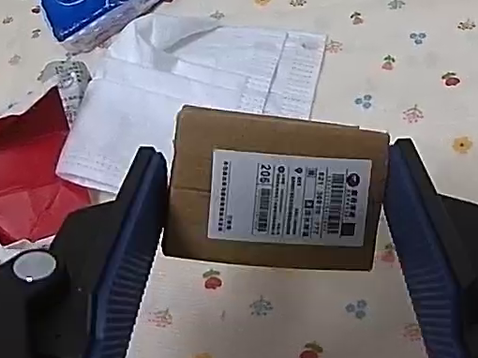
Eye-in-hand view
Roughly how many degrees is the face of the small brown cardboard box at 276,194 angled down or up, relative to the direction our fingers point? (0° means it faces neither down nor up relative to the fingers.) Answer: 29° up.
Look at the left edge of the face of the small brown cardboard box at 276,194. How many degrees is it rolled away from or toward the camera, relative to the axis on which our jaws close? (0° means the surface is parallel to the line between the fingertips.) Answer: 9° toward.
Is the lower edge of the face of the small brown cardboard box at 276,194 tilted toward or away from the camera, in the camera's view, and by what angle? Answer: 4° away.
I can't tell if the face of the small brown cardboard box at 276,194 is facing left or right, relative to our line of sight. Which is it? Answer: Right.
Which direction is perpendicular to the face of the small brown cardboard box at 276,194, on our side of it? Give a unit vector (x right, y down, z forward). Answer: [0.10, 0.05, -0.99]
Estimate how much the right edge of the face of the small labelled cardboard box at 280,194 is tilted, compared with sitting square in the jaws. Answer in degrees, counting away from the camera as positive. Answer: 9
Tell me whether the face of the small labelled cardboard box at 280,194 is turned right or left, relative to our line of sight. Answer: Right.
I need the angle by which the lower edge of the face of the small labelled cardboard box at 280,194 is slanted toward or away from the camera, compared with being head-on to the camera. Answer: 4° away.
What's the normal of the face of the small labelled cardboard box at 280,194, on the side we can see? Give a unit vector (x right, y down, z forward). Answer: [0.10, 0.04, -0.99]
